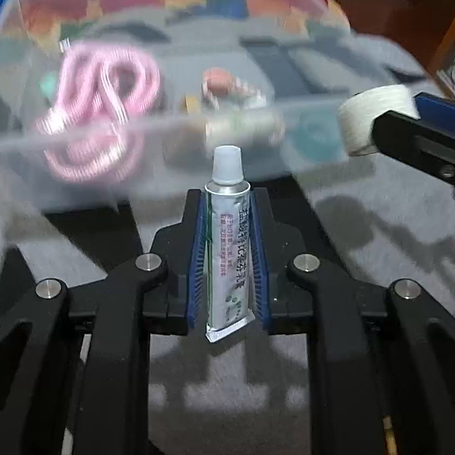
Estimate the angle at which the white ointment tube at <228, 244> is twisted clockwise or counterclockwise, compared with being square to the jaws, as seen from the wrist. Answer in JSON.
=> {"direction": "CCW", "degrees": 3}
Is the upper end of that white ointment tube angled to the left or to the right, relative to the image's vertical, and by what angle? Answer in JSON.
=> {"direction": "left", "degrees": 2}
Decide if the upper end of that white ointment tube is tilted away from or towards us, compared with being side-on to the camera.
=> towards
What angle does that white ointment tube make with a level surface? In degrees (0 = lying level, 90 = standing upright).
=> 44°
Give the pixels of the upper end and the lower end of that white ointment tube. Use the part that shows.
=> <224, 145> and <232, 342>
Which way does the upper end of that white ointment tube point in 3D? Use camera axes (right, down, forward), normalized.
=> (-0.04, -0.93, -0.36)
